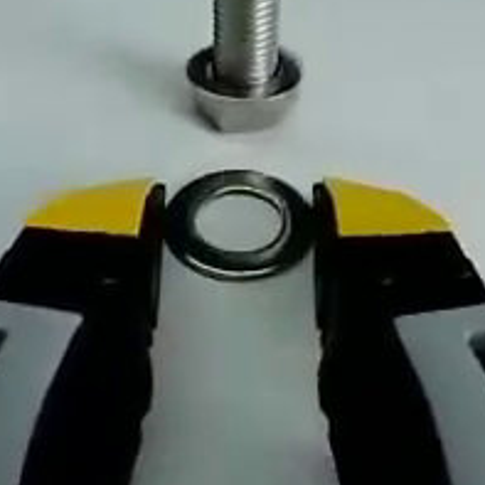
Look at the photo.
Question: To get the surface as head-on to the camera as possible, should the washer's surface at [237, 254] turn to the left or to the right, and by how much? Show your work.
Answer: Normal (right, down, forward): x=0.05, y=-0.57, z=-0.82
Result: Turn it to the left by 3 degrees.

